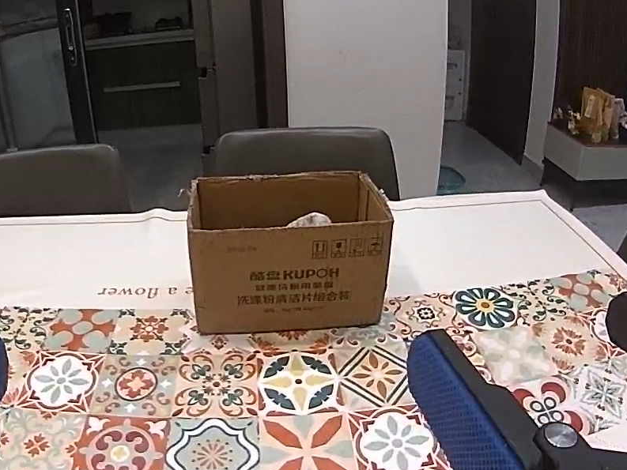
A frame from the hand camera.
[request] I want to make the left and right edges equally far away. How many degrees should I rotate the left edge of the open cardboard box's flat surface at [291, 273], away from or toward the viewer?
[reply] Turn it 7 degrees away from the viewer
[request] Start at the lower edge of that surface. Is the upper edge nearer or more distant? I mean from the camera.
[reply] Nearer
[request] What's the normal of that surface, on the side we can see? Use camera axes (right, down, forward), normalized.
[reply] [0.14, 0.50, -0.85]
